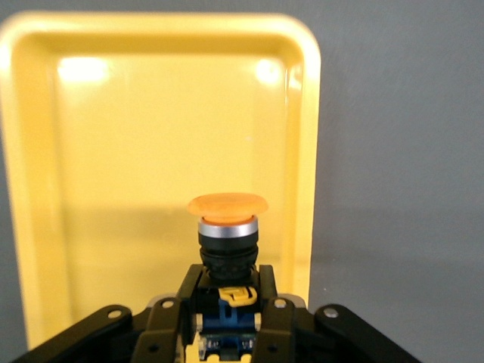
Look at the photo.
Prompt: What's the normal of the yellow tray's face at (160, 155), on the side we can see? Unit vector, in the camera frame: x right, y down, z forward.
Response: [-0.03, 0.16, -0.99]

